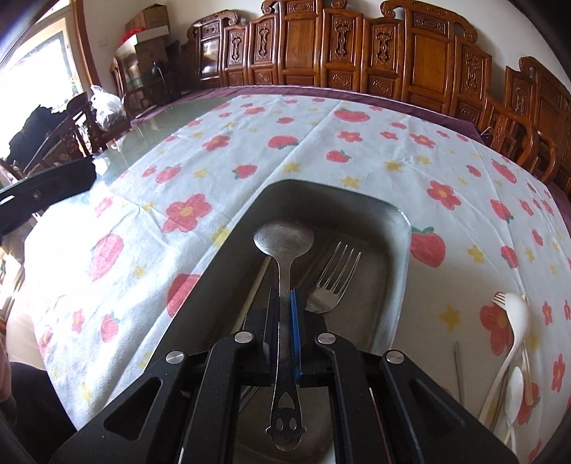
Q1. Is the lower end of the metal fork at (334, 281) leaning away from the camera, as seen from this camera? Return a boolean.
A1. False

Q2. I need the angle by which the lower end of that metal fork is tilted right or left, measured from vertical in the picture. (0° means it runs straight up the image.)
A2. 26° left.

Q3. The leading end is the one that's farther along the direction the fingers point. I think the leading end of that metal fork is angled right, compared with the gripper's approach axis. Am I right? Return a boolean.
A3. True

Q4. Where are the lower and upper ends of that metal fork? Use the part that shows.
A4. (317, 315) and (350, 246)

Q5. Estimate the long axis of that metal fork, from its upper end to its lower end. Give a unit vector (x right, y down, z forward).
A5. [-0.49, 0.70, -0.52]

